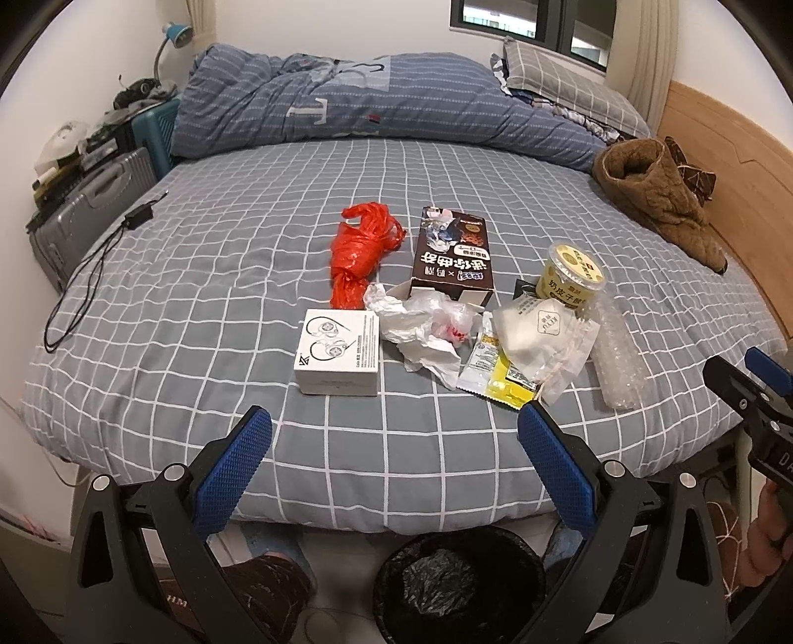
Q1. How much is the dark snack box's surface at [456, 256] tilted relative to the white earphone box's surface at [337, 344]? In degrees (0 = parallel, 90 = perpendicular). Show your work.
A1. Normal (right, down, forward): (0.04, -0.60, -0.80)
Other normal: (0.05, -0.68, -0.73)
Result: 6°.

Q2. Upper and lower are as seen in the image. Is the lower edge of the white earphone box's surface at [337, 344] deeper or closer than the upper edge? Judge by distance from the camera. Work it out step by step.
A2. Normal (right, down, forward): (0.05, -0.68, -0.73)
Result: Closer.

